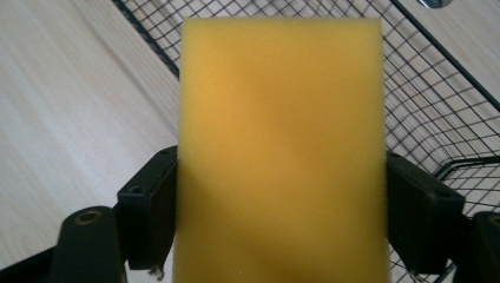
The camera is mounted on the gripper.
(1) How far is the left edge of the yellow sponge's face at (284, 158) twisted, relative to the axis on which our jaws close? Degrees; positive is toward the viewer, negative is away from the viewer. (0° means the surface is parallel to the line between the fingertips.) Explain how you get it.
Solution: Normal (right, down, forward): [0.00, -0.05, -1.00]
Line between the fingertips: [1.00, 0.01, 0.01]
Result: 0
